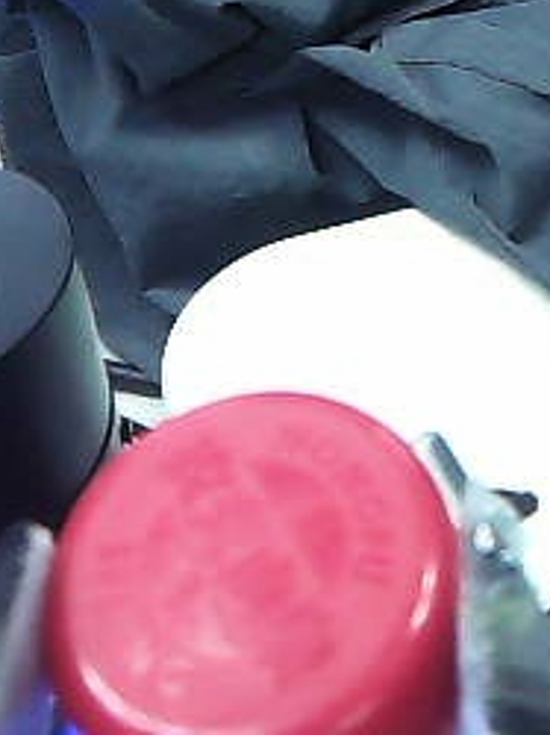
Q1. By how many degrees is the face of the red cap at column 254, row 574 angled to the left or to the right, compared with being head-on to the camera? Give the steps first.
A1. Normal (right, down, forward): (-0.12, -0.67, -0.74)
Result: 9° left

